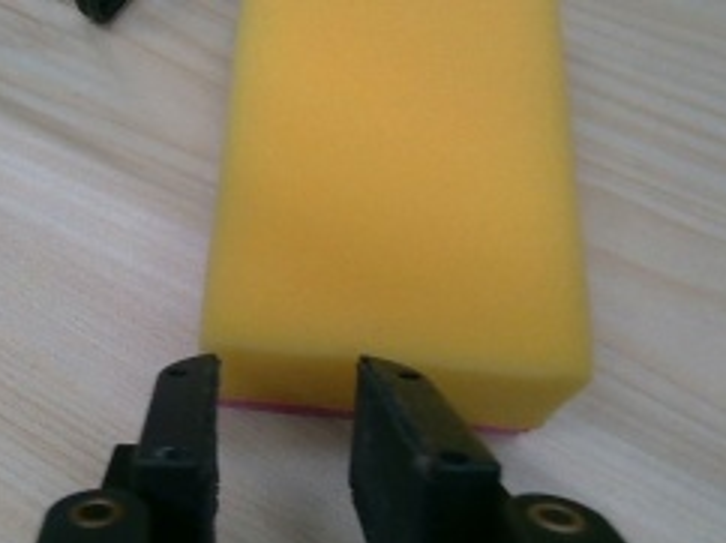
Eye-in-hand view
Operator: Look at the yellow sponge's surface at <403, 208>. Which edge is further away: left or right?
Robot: the right edge
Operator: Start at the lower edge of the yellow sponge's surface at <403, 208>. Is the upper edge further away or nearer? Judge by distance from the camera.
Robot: further away
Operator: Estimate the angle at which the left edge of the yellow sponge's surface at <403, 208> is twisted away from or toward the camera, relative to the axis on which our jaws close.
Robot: 2° away from the camera
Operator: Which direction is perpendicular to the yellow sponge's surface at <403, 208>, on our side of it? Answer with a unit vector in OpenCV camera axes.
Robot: (0.17, -0.47, -0.87)
